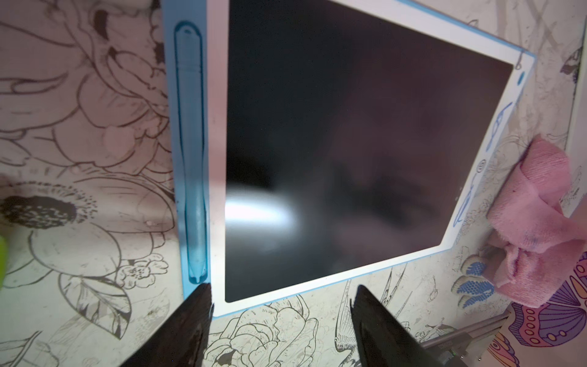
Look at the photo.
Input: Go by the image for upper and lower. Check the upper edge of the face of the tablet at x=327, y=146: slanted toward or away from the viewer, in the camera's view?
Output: toward
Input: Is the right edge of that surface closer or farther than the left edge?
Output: farther
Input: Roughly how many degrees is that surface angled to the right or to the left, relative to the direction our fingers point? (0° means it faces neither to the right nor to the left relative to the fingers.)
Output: right by 22°
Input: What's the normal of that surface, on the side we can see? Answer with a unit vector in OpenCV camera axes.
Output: (0.41, 0.39, -0.83)
